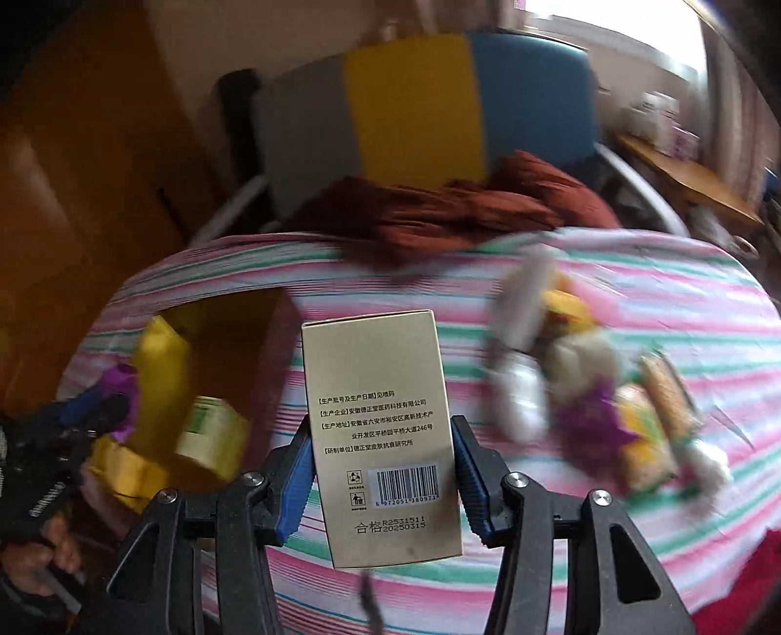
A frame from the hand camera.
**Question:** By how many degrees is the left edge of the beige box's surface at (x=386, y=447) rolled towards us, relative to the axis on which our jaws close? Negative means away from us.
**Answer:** -2

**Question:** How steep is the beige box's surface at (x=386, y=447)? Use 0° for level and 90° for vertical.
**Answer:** 27°

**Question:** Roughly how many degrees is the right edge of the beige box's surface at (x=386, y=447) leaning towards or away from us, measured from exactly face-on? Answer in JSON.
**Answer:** {"direction": "towards", "degrees": 2}

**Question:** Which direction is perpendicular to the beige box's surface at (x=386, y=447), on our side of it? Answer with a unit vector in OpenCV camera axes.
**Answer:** [-0.02, -0.29, -0.96]

